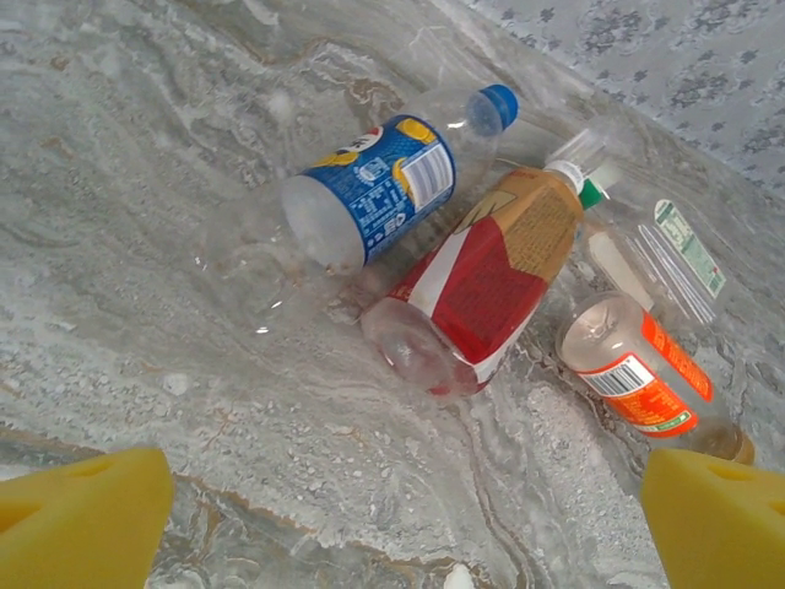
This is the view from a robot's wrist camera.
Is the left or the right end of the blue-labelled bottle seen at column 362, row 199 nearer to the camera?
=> left
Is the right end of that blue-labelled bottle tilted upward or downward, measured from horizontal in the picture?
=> up
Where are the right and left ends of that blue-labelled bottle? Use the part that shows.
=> column 513, row 94 and column 216, row 302
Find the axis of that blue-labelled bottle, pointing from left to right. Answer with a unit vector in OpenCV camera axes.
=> (0.62, -0.57, 0.55)
